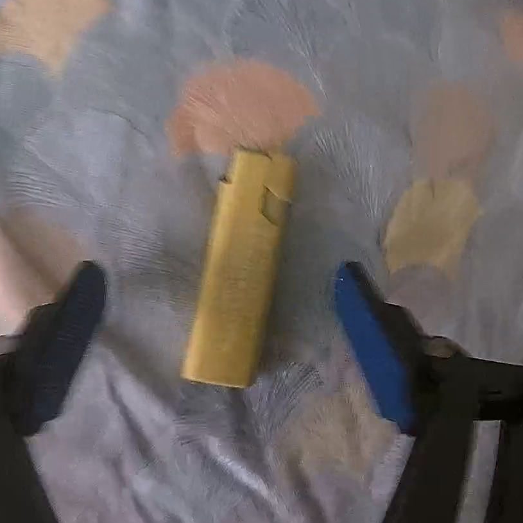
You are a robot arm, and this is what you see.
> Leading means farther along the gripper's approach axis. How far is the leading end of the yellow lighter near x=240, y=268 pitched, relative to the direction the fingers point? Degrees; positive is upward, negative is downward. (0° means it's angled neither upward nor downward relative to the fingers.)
60
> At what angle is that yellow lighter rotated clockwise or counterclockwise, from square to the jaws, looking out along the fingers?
CW by 12°.
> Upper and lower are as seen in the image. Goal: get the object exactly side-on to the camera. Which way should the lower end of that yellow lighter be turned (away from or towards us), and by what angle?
Turn it away from us by 1°.
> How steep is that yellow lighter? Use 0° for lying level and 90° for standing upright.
1°.
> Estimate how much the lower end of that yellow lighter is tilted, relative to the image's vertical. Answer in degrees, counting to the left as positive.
11
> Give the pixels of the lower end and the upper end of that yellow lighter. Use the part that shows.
x=216, y=386 and x=261, y=149
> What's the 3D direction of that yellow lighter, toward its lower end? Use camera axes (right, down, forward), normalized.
[-0.17, 0.98, -0.04]
